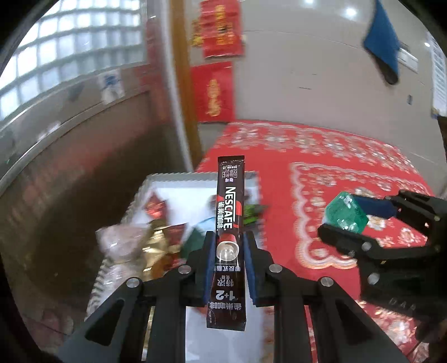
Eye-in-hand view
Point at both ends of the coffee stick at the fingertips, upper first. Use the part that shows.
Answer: (x=232, y=155) and (x=226, y=330)
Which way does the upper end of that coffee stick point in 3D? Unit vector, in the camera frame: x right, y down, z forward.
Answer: [0.05, -0.76, 0.65]
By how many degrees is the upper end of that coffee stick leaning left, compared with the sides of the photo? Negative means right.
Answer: -2
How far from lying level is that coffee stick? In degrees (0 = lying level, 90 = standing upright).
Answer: 10°
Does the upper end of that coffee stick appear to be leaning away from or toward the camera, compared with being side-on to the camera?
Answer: away
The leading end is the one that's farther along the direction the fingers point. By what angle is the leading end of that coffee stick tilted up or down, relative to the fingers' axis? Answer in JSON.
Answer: {"direction": "up", "degrees": 37}
